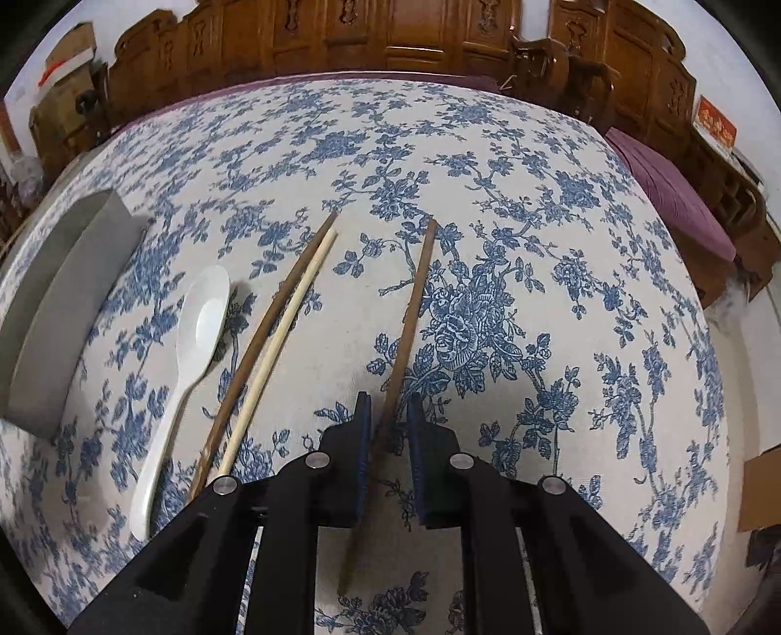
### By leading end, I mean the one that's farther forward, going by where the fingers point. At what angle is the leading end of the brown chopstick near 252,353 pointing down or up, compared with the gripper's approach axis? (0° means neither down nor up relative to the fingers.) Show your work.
Ends: upper 335,211; lower 191,503
Axis, lower to upper (right, down, forward): [0.30, -0.82, 0.48]
Fingers: [-0.01, -0.22, 0.98]
Result: 47° up.

